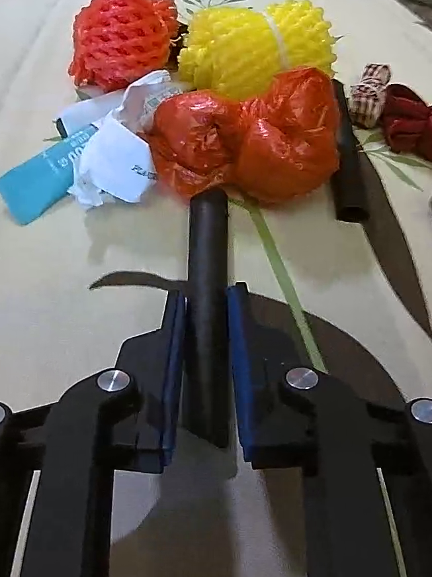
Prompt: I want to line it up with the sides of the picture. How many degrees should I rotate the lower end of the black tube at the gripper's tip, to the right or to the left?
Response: turn it right by 2°

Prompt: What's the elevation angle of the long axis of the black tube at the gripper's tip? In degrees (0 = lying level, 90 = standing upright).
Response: 2°

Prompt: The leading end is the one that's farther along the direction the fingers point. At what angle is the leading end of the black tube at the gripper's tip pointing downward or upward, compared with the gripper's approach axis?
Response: up by 36°

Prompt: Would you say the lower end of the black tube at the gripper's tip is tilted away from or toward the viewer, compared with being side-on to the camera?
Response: toward

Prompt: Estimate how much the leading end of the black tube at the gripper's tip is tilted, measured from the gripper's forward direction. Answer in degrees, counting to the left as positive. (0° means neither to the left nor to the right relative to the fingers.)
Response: -2

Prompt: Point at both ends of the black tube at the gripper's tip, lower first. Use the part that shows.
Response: 203,447 and 210,189

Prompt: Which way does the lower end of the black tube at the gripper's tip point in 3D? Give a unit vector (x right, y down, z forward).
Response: [-0.01, 0.89, -0.45]

